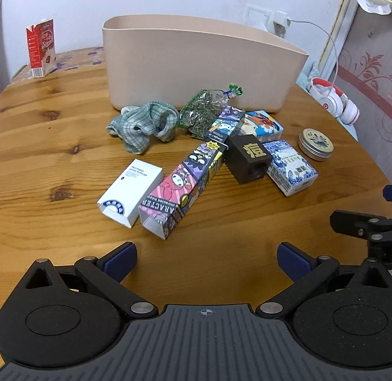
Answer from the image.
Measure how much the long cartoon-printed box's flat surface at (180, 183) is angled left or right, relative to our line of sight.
Right by 11 degrees
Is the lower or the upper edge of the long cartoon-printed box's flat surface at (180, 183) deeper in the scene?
Upper
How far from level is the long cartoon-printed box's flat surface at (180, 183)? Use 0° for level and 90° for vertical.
4 degrees
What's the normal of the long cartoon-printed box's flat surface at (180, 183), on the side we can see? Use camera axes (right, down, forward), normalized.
(0.21, -0.59, -0.78)
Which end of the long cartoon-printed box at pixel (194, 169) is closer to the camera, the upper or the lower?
Lower
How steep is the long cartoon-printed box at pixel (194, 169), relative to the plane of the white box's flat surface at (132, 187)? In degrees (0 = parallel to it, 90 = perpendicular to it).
3 degrees
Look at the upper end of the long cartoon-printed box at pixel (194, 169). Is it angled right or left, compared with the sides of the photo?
Right
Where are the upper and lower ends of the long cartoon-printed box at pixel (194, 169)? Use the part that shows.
(240, 108) and (150, 232)
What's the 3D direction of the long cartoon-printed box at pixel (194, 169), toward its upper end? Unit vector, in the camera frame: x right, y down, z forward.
(0.45, -0.69, 0.57)
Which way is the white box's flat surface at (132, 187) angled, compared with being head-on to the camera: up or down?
Up
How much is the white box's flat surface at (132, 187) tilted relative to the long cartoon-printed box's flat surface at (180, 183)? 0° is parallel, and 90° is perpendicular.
9 degrees
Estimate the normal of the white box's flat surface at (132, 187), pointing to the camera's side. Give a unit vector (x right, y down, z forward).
(0.07, -0.65, -0.76)
